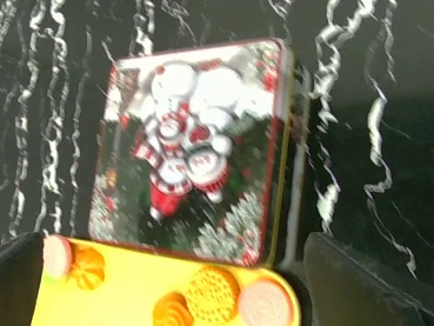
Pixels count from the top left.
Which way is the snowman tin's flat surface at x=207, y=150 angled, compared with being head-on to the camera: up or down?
up
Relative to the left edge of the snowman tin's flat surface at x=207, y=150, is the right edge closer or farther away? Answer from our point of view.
closer
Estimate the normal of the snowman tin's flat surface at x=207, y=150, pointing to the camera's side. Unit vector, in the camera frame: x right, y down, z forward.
x=-0.48, y=-0.18, z=-0.86
